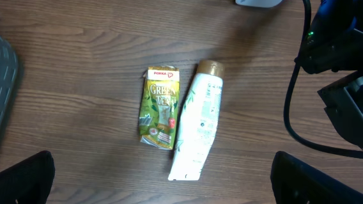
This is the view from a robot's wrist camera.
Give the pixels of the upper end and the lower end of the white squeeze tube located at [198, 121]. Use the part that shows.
[213, 61] and [182, 184]

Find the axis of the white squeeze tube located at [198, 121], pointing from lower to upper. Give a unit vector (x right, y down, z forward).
[0.25, -0.97, 0.04]

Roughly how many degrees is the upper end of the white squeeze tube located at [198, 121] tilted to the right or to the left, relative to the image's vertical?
to the right by 14 degrees

